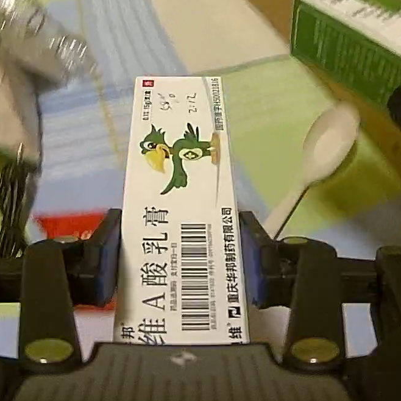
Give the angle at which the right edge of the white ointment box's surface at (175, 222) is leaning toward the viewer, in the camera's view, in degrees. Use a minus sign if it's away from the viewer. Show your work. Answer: Normal (right, down, forward): (0.05, -0.57, -0.82)
Result: 0
